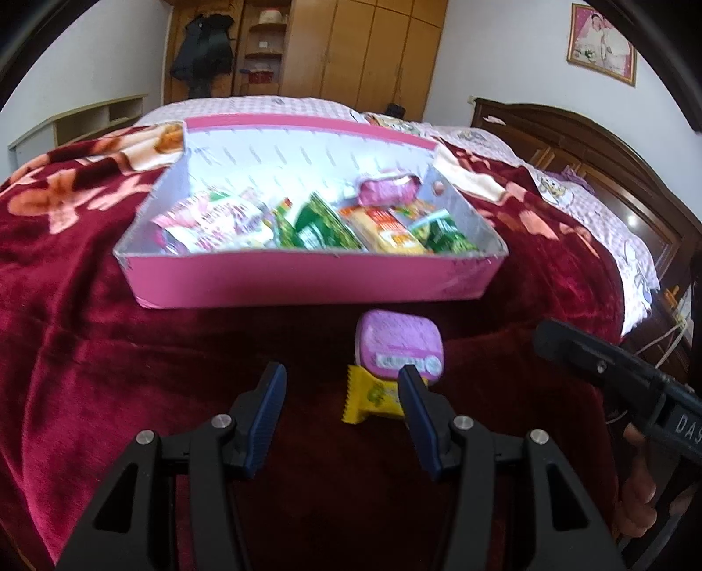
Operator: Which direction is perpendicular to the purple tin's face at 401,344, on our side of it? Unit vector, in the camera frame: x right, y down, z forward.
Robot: x=0.24, y=-0.60, z=-0.76
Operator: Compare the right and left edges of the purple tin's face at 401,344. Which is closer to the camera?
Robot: left
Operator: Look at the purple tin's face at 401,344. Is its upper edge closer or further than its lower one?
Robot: further
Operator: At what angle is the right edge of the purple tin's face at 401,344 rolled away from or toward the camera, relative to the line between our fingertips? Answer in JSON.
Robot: {"direction": "away", "degrees": 11}
